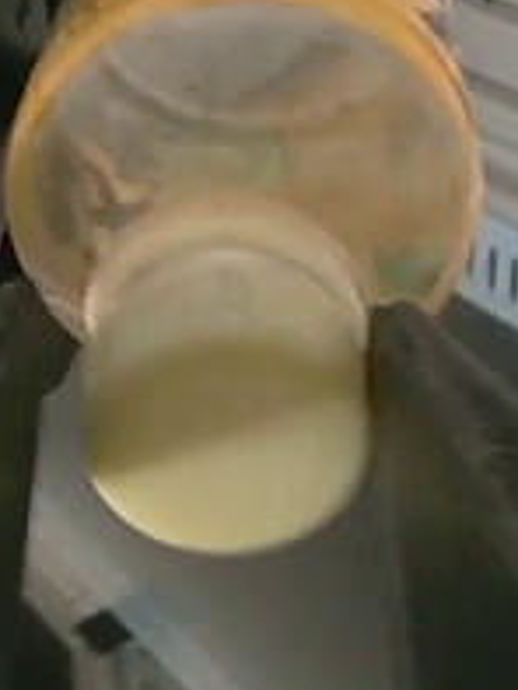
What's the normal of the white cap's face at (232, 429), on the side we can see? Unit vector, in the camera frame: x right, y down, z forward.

x=0.06, y=0.45, z=-0.89

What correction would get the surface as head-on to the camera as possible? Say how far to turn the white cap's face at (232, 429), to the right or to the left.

turn it left by 3°

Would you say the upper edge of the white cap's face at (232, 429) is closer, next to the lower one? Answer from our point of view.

yes

